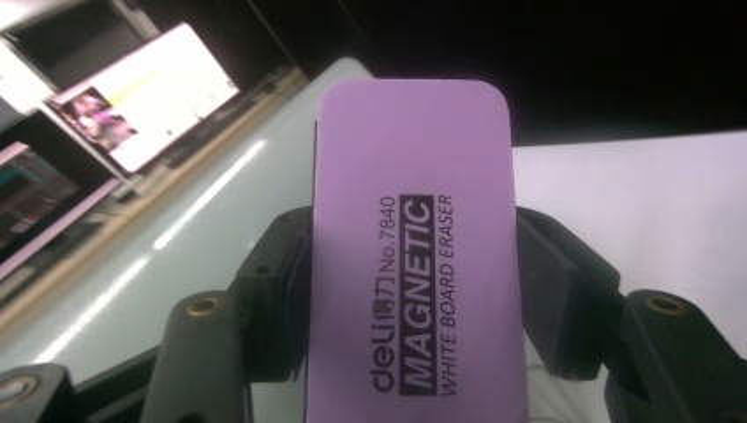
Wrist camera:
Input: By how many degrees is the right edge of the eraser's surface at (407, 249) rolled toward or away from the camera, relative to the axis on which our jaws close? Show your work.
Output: Normal (right, down, forward): (0.06, -0.16, -0.98)
Line between the fingertips: (1.00, 0.00, 0.00)
Result: Away from the camera by 4°.
